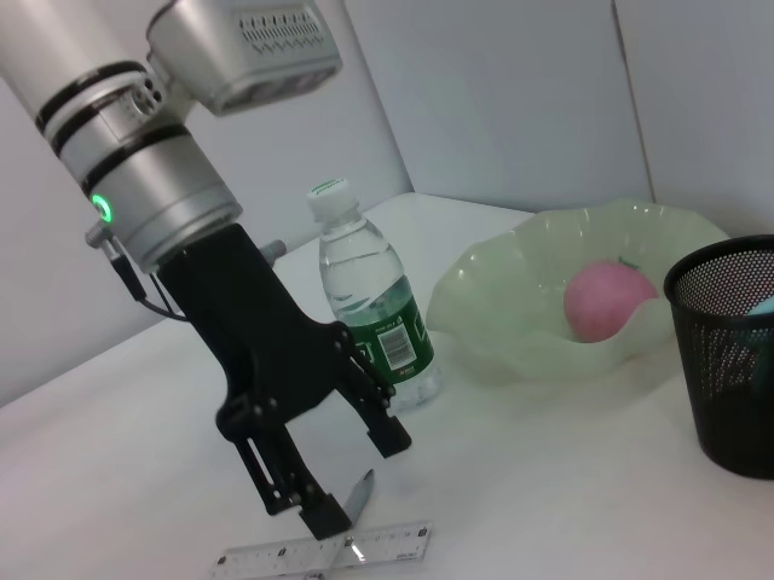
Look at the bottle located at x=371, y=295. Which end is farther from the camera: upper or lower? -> the lower end
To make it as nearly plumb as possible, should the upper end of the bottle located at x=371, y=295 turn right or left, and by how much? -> turn it 4 degrees right
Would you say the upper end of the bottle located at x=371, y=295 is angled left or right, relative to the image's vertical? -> left
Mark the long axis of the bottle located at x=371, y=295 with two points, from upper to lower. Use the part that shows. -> x=318, y=186 and x=424, y=403
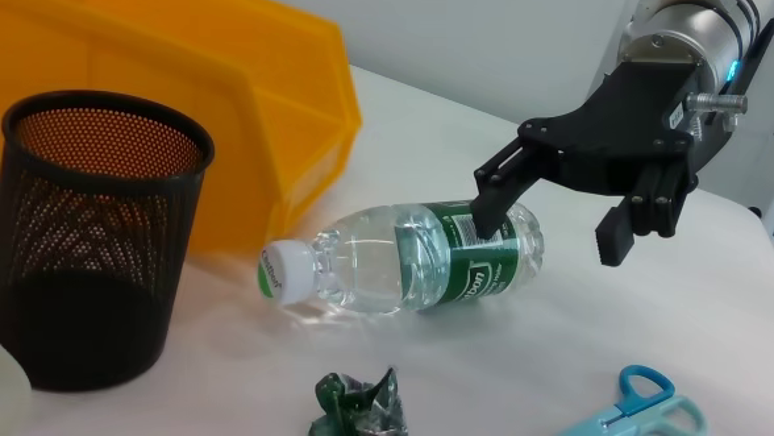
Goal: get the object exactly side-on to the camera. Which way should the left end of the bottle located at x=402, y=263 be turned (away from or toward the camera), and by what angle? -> turn it 30 degrees away from the camera
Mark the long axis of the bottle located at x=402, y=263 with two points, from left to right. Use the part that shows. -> x=258, y=273 and x=545, y=253
